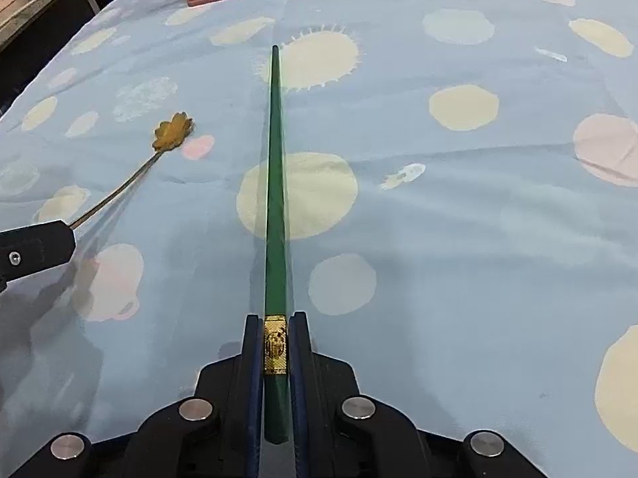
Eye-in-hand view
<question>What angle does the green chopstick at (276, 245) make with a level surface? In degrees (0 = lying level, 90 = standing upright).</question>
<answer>5 degrees</answer>
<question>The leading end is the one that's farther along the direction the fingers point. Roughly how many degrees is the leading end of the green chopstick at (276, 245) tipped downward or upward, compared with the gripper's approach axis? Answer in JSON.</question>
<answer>{"direction": "up", "degrees": 32}</answer>
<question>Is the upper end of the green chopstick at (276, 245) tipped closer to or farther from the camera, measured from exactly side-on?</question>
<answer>farther</answer>
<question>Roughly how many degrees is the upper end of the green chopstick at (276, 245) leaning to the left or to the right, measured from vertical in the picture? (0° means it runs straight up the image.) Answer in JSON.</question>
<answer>{"direction": "left", "degrees": 1}</answer>
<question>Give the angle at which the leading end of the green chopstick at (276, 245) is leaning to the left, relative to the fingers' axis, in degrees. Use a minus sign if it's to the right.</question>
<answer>1</answer>
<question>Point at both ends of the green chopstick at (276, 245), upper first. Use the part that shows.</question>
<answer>(274, 45) and (278, 444)</answer>
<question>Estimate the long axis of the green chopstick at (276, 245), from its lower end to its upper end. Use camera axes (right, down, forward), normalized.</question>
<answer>(-0.08, -0.75, 0.65)</answer>
